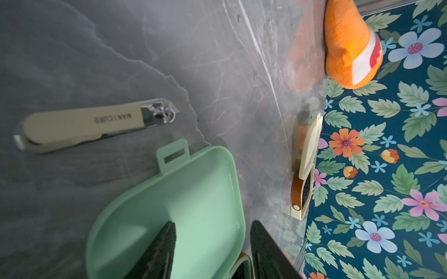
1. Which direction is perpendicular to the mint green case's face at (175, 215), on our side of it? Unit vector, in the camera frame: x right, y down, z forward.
x=0.77, y=0.07, z=-0.64
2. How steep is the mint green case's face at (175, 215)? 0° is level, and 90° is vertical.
4 deg
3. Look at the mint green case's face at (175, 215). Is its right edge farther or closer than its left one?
farther
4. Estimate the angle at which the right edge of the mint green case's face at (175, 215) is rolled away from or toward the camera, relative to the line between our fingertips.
away from the camera by 47 deg
